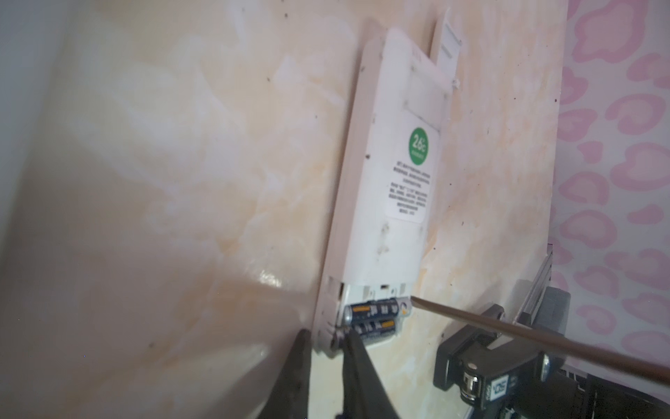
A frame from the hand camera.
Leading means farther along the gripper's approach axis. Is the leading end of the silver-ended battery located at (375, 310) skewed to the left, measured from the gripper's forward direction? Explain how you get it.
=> Ends: right (411, 305); left (341, 316)
Axis, left to right (right, down, forward): x=0.80, y=0.12, z=0.59
Fingers: x=-0.05, y=-0.45, z=0.89
Result: nope
